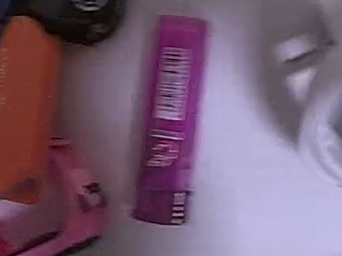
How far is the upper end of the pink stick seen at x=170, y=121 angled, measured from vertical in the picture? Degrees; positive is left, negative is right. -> -6
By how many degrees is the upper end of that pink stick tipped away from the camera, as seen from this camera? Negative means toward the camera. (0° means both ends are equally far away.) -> -8
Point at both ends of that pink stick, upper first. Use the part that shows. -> x=180, y=15 and x=160, y=225
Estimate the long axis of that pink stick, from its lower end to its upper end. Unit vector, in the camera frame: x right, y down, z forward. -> [0.10, -0.99, -0.14]
